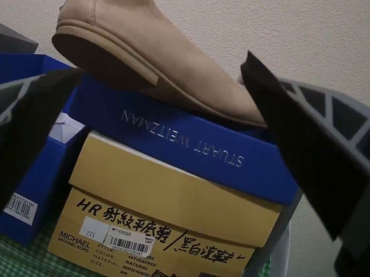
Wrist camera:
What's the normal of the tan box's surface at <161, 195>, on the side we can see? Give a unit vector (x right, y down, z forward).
(0.05, 0.33, -0.94)
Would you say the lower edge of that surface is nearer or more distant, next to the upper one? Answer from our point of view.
More distant
